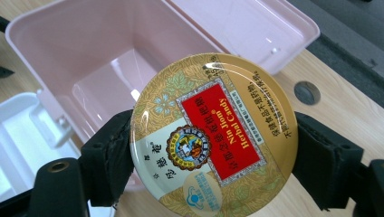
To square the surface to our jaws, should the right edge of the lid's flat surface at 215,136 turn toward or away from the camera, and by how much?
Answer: Turn it 2 degrees toward the camera.
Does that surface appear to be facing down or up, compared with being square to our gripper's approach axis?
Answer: Up.
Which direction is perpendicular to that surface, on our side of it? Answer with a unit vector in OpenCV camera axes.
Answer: x=0.05, y=-0.08, z=-1.00
